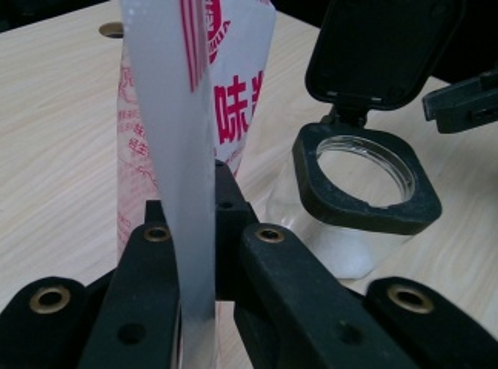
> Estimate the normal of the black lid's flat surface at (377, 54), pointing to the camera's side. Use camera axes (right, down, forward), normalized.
x=-0.06, y=0.63, z=-0.77
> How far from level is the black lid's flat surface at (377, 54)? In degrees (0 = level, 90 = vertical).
82°.
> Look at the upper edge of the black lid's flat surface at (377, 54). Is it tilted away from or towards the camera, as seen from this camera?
Towards.
